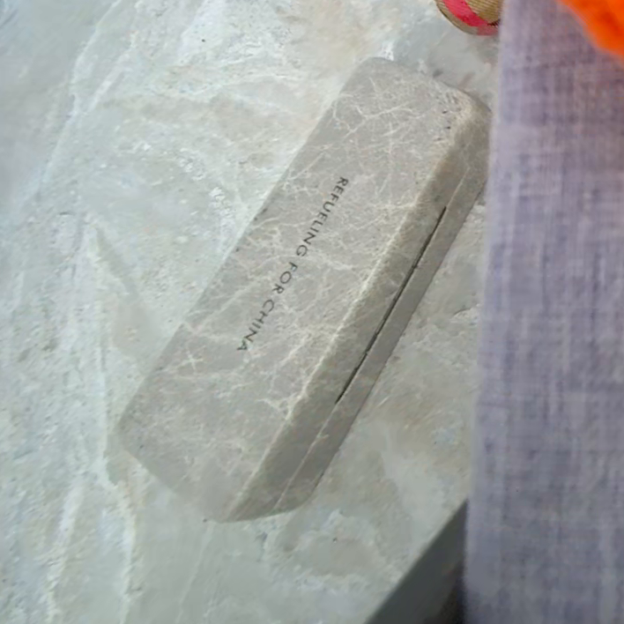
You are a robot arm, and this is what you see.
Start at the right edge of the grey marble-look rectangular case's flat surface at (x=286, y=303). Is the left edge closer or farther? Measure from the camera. farther
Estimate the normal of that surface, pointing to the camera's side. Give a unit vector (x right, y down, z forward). (-0.66, -0.21, -0.72)
